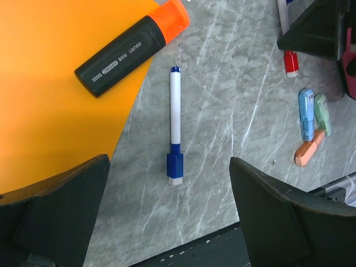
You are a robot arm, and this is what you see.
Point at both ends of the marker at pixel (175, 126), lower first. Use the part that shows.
(175, 184) and (175, 67)

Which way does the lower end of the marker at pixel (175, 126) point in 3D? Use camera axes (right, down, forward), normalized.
[-0.01, 0.99, 0.11]

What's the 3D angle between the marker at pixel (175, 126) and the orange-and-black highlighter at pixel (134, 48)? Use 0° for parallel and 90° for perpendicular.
48°

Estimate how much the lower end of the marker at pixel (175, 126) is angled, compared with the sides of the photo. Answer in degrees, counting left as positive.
0

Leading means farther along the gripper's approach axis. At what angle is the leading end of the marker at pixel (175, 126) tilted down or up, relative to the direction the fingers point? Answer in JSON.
{"direction": "up", "degrees": 46}

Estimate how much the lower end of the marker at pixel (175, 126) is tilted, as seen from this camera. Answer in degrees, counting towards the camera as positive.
-5

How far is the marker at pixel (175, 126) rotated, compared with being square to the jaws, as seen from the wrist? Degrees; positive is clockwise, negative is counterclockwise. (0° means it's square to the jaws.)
0

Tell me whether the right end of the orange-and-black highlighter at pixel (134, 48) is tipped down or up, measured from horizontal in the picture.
up

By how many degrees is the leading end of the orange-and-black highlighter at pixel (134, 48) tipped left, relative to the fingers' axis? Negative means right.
-42

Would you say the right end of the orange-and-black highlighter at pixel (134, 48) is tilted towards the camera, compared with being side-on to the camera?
no

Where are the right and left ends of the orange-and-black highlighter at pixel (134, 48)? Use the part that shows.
(184, 7) and (85, 87)

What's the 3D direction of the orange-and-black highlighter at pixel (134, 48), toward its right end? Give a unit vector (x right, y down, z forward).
[0.66, -0.69, 0.28]

